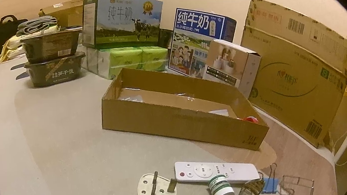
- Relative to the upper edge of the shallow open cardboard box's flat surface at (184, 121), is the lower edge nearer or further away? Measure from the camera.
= further away
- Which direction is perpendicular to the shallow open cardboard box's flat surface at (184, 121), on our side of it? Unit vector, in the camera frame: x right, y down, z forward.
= x=0.07, y=0.42, z=-0.91
